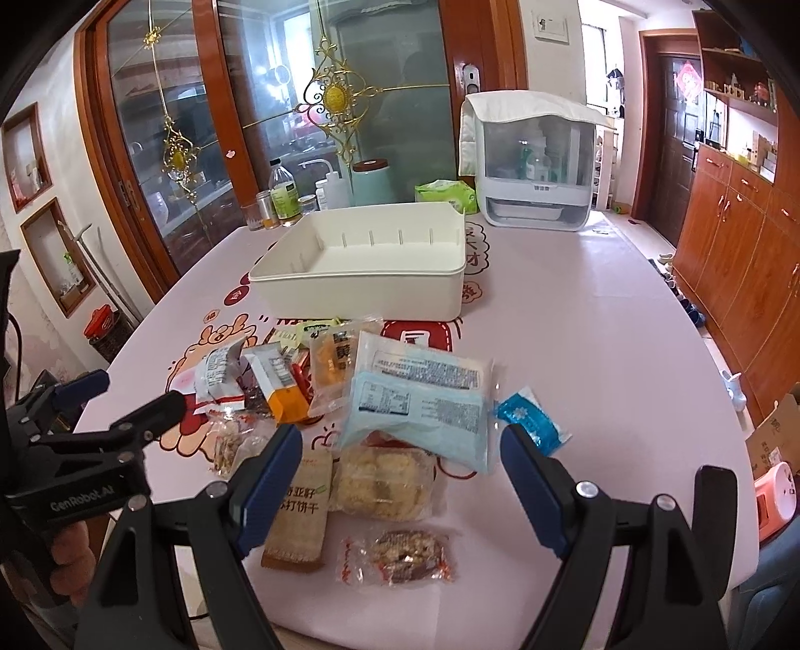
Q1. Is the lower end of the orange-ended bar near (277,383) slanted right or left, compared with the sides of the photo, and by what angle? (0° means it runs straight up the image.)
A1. right by 27 deg

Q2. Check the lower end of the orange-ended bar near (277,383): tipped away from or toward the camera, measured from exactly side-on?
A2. toward

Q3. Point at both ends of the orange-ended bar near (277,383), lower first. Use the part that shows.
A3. (298,422) and (258,344)

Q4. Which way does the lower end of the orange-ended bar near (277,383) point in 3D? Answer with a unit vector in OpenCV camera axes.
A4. [0.59, 0.59, -0.55]

